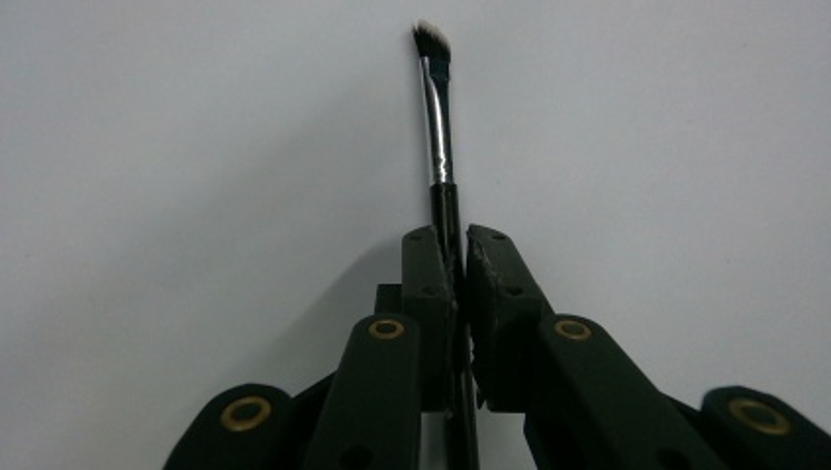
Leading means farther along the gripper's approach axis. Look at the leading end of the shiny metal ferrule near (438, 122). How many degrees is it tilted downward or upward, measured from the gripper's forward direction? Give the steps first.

Ends: upper (434, 56); lower (442, 183)
Axis, lower to upper (right, down, forward): x=-0.04, y=-0.97, z=0.25
Fingers: x=0.00, y=-0.30, z=0.95
Result: Upward by 58°.

